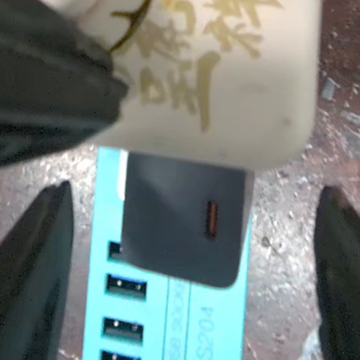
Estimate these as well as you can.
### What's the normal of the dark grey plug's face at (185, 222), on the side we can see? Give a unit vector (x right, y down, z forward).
x=-0.14, y=0.45, z=-0.88

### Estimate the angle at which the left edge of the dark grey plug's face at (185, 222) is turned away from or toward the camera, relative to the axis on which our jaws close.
Away by 7°

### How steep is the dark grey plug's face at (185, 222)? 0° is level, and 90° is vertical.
4°

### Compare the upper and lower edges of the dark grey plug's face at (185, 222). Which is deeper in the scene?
Lower

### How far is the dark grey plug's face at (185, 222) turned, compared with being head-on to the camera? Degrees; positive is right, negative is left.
-9

